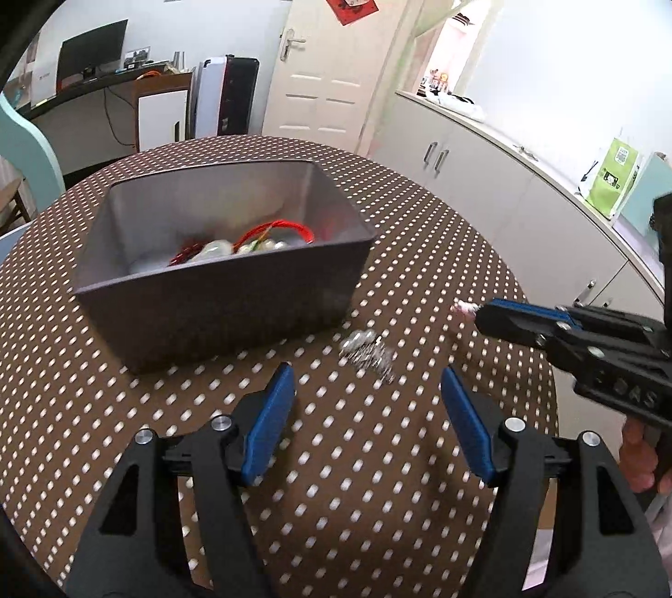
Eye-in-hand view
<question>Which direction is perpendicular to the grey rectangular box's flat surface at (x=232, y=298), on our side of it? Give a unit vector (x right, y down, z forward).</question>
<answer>(0.41, 0.74, -0.53)</answer>
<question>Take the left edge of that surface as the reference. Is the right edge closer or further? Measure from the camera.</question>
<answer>further</answer>
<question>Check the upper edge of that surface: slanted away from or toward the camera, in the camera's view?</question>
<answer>toward the camera</answer>
